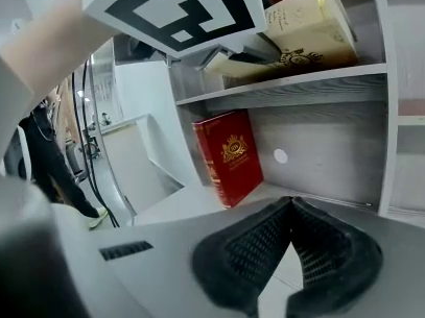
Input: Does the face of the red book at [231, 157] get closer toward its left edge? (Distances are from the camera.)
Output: Yes.
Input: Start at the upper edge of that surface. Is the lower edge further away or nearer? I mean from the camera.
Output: Further away.
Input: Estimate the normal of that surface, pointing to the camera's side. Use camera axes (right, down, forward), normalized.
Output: [0.53, 0.14, -0.84]
